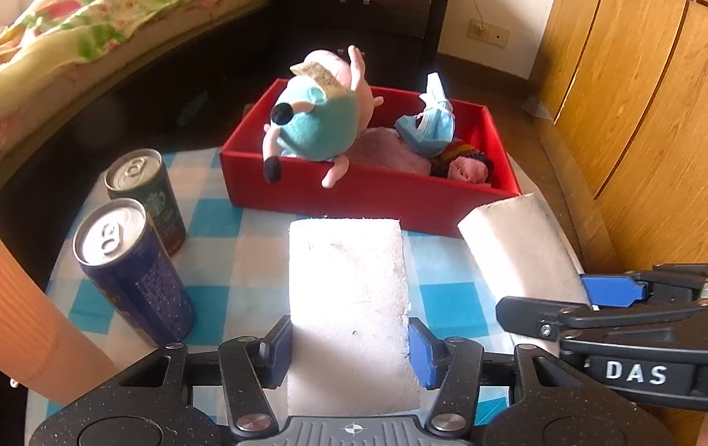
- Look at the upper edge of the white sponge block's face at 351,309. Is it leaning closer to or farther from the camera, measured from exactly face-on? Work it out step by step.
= Normal (right, down, forward): (0.07, -0.48, -0.88)
Result: Farther
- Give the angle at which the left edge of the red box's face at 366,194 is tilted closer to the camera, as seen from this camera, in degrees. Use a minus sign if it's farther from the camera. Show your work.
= Normal (right, down, forward): (-0.12, 0.72, -0.68)
Result: -7
